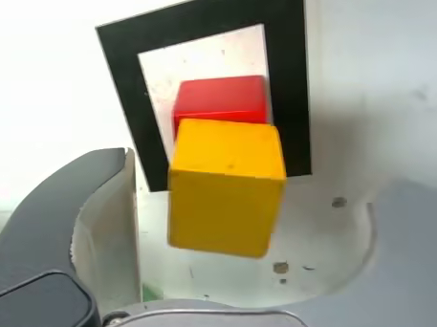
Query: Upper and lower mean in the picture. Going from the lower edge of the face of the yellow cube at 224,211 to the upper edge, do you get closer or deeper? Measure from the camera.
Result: Closer.
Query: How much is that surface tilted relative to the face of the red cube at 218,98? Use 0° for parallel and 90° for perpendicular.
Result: 86°.
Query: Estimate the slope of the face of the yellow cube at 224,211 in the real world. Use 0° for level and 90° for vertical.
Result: 2°.
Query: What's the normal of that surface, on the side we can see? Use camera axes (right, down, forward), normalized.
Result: [-0.03, 0.51, -0.86]
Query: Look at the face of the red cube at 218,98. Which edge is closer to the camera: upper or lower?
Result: The lower edge.
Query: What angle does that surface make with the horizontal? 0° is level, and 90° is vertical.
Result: 89°.
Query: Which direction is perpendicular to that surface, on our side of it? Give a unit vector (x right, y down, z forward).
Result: [-0.03, -0.83, -0.56]
